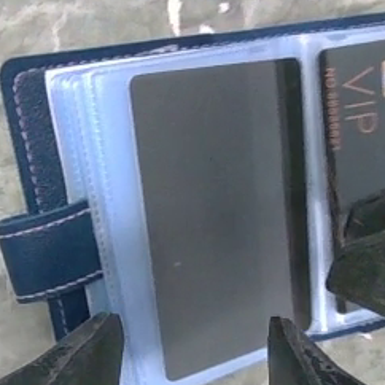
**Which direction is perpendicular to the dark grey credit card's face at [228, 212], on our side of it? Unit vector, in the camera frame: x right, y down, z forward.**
x=0.43, y=0.16, z=-0.89

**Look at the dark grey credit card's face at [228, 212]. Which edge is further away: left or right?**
Right

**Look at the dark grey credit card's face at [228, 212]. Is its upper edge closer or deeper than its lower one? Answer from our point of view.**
Closer

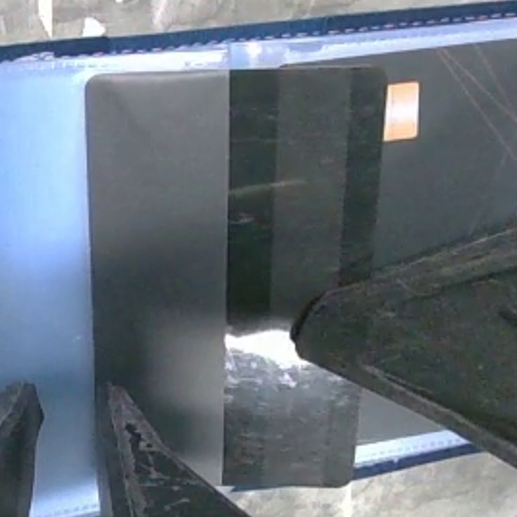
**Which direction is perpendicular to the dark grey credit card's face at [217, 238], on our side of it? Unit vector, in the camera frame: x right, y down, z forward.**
x=0.41, y=0.25, z=-0.88

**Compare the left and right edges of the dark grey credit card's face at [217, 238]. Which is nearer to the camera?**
Left

